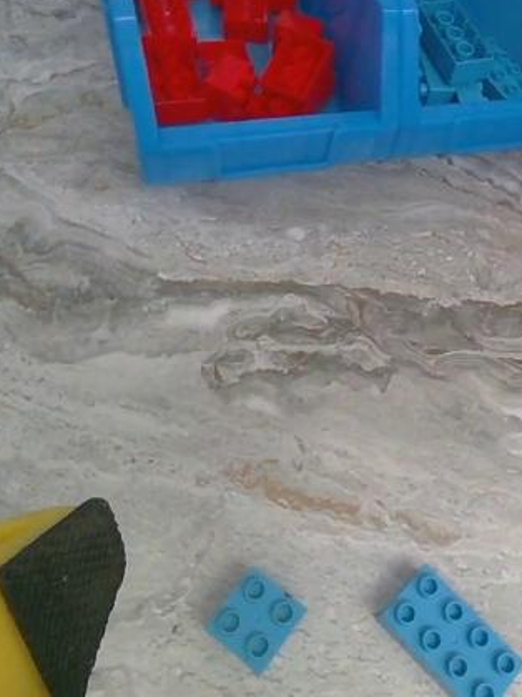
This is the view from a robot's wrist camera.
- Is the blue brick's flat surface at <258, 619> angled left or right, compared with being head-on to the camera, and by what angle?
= Right by 2°
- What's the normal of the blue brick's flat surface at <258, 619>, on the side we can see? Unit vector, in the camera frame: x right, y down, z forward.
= [0.04, -0.41, -0.91]
